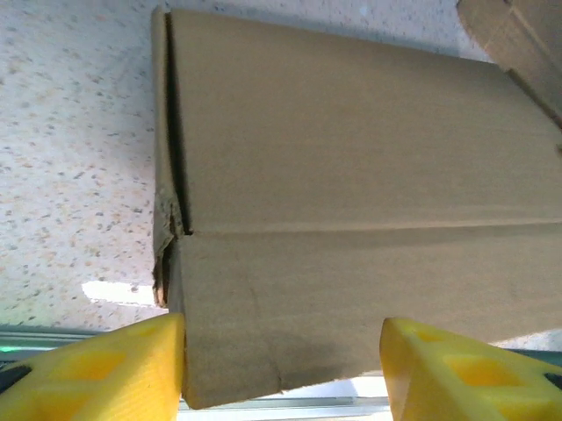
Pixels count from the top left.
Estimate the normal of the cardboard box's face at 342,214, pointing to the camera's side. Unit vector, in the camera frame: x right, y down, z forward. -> x=0.31, y=-0.52, z=-0.80
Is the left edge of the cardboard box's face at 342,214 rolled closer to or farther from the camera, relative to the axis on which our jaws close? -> Closer.
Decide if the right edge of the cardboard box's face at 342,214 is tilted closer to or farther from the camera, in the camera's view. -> Farther.
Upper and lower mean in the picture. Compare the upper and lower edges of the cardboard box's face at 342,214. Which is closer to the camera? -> Lower.
